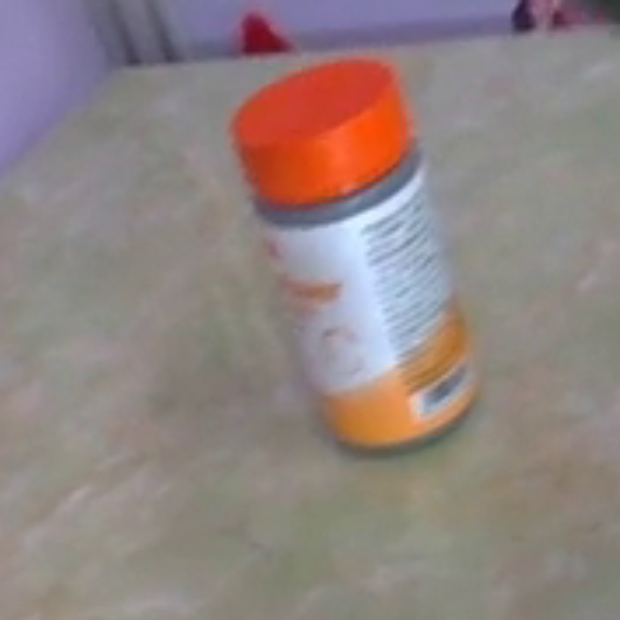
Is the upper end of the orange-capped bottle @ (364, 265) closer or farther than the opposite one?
Closer.

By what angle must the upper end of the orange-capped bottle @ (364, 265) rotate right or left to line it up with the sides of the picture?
Turn it 15° right.

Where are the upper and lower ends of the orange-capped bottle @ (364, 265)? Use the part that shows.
(310, 67) and (413, 445)

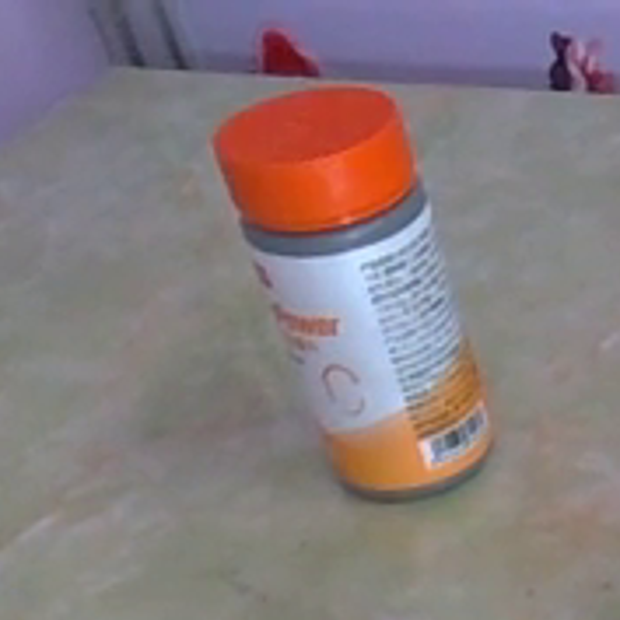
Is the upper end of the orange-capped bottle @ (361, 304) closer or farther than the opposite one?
Closer.

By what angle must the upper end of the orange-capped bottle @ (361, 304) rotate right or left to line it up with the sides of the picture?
Turn it 19° right.

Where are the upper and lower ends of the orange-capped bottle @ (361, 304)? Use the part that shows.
(289, 92) and (426, 494)

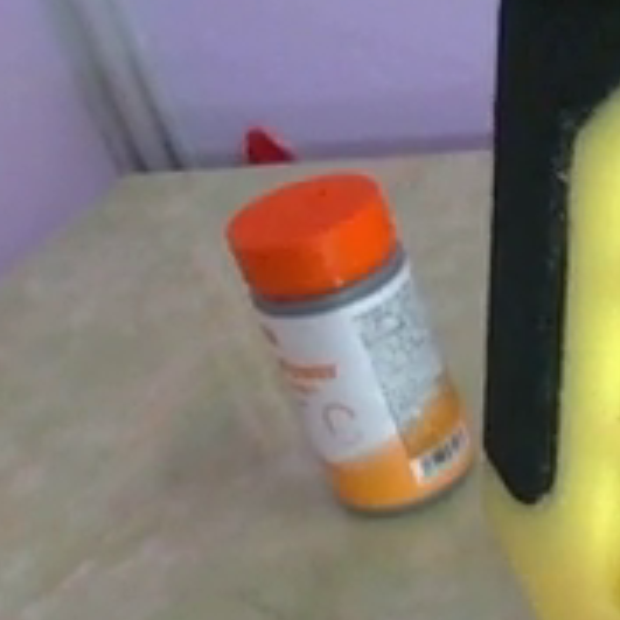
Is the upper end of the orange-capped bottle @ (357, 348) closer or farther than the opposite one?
Closer.

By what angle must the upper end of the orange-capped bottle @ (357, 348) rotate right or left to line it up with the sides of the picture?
Turn it 22° right.

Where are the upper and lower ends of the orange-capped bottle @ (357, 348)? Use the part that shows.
(290, 184) and (420, 504)

